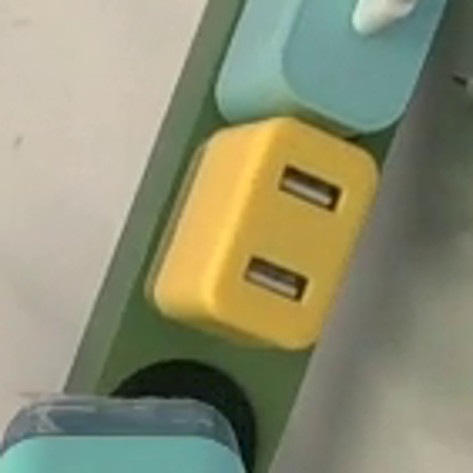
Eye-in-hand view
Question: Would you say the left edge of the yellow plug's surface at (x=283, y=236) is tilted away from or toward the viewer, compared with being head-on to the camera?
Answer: Toward the viewer

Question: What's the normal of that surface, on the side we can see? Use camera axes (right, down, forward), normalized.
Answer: [0.35, 0.04, -0.94]

